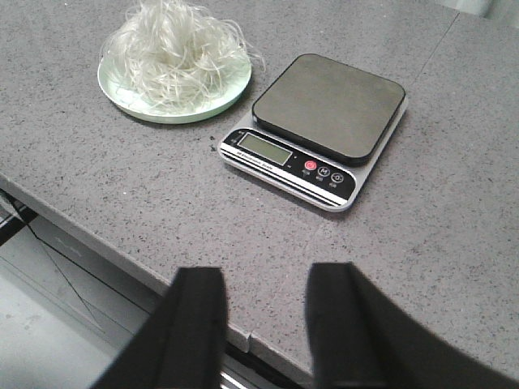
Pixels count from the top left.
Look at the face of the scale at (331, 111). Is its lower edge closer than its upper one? Yes
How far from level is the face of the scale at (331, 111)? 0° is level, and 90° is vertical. 1°
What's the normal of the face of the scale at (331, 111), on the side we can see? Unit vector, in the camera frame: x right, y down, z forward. (0.05, -0.61, -0.79)
